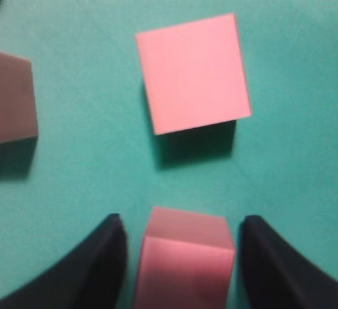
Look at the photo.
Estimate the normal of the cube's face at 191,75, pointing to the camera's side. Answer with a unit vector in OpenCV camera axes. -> (-0.09, 0.15, -0.99)
